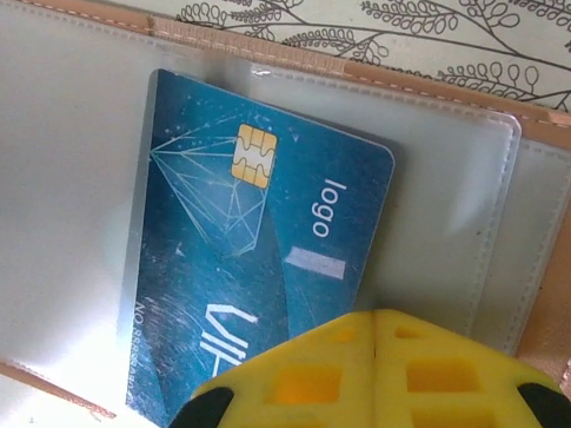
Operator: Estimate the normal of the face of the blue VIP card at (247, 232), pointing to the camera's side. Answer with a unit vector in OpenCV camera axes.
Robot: [-0.45, 0.28, -0.85]
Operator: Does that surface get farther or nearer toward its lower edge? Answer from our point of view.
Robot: Farther
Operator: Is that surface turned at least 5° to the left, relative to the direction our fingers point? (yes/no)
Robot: Yes
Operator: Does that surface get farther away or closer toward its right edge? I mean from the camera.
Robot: Closer
